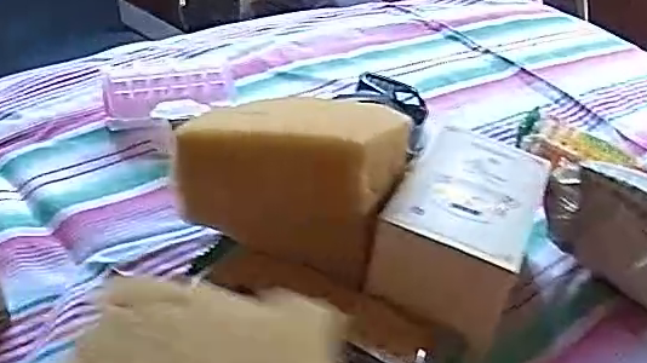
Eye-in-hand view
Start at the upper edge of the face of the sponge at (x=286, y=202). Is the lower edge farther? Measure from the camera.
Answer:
yes
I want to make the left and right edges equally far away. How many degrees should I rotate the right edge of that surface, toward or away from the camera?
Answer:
turn it 16 degrees away from the camera
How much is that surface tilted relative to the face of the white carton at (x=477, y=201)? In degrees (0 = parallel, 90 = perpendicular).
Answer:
82 degrees
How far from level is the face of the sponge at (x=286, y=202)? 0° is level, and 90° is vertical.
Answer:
82 degrees
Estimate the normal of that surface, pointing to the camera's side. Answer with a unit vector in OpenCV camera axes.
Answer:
x=-0.21, y=0.38, z=-0.90
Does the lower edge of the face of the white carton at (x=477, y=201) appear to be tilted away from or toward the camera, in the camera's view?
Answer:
toward the camera
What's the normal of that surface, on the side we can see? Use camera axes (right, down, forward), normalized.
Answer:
x=0.12, y=-0.84, z=-0.53
